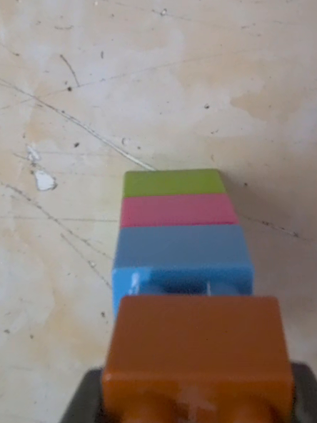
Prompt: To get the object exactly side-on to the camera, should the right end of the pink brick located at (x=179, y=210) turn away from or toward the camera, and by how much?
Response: Turn it toward the camera by 7°

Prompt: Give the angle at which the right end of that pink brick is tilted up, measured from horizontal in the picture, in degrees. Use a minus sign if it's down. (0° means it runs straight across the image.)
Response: 2

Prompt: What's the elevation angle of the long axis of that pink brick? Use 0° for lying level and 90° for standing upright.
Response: 2°

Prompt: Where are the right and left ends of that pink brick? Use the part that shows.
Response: (x=237, y=208) and (x=120, y=212)

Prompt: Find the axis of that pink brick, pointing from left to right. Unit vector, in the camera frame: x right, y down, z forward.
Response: x=1.00, y=-0.03, z=0.07

